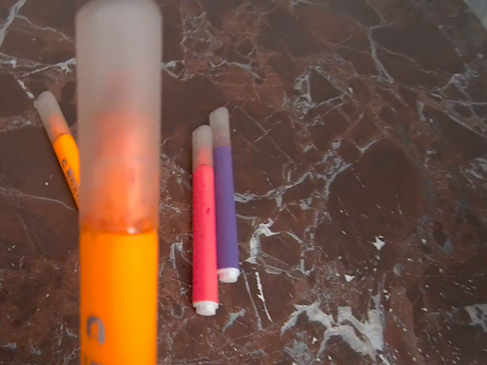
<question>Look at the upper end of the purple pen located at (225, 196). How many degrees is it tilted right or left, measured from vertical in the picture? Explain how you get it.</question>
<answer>Ends: upper (219, 107); lower (230, 282)
Result: Left by 3 degrees</answer>
